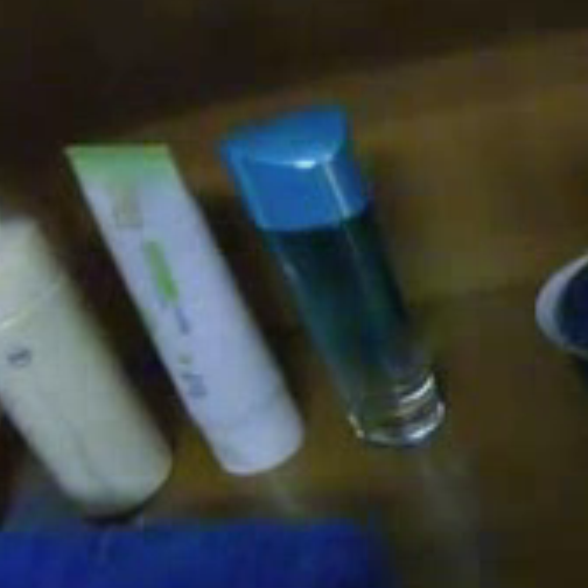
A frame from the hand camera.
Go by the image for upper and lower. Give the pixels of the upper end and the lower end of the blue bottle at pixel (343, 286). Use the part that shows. (278, 120) and (411, 454)
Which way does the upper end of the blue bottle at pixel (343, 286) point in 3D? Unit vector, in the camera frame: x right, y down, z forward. (-0.31, -0.79, -0.53)
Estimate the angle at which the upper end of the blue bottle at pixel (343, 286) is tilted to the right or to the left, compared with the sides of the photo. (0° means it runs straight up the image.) 22 degrees left.
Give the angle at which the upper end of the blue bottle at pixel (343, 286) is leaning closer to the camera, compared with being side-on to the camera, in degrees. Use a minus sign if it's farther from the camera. 34
